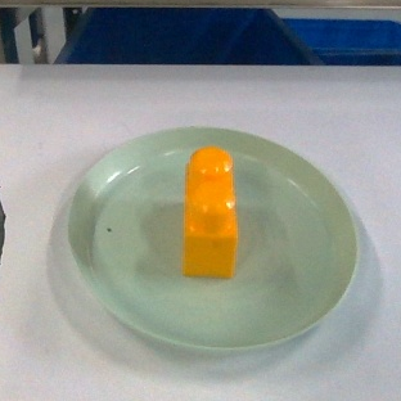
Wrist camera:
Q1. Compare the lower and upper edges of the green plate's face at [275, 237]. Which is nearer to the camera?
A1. The lower edge.

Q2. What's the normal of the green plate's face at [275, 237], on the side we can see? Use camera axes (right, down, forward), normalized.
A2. (0.06, -0.70, -0.71)

